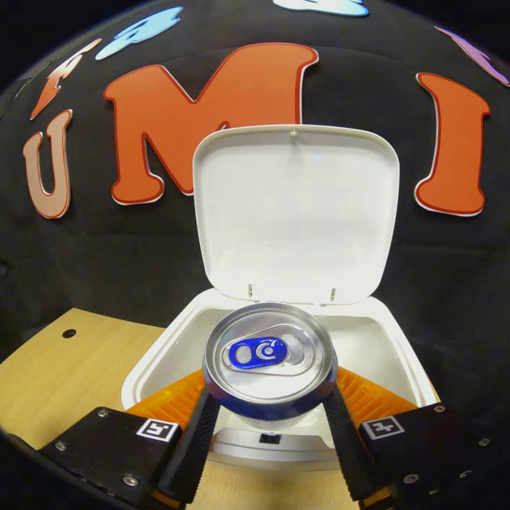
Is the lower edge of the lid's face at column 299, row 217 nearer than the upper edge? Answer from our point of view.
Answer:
no
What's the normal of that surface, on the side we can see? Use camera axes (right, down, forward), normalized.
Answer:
(-0.20, 0.40, -0.89)
